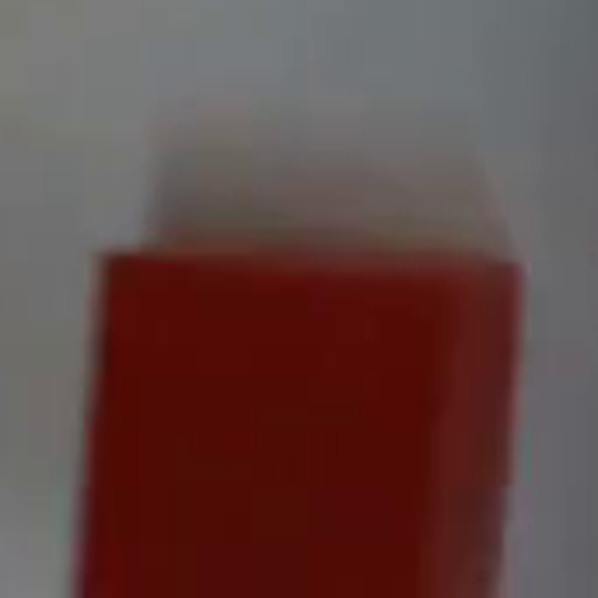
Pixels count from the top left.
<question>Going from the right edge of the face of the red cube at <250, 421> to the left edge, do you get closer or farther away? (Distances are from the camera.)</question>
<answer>Farther away</answer>
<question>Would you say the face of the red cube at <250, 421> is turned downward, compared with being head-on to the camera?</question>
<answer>Yes</answer>
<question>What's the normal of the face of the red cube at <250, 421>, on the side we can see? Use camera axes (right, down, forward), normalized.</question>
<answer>(-0.29, 0.09, -0.95)</answer>
